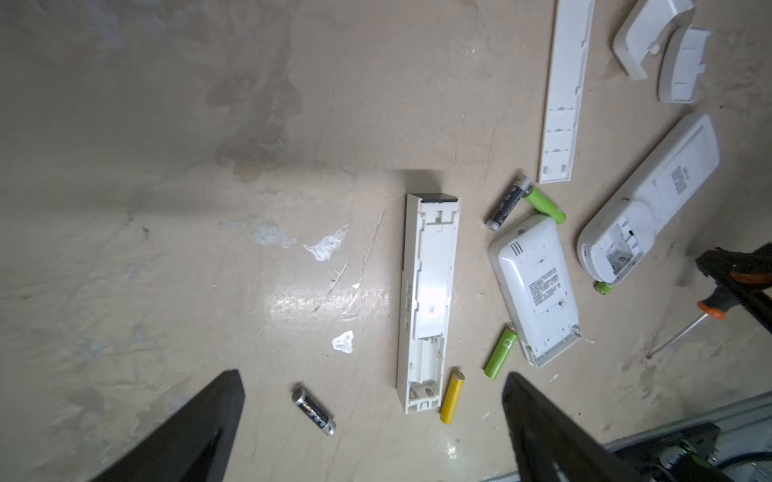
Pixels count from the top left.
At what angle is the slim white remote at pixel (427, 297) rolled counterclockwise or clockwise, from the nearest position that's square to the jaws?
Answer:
CW by 1 degree
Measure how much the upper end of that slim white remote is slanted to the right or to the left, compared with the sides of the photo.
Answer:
right by 5 degrees
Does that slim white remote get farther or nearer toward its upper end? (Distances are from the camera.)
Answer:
nearer
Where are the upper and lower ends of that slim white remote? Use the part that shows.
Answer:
(436, 193) and (416, 416)
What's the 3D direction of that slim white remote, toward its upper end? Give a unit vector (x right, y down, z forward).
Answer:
[0.04, -0.95, -0.31]
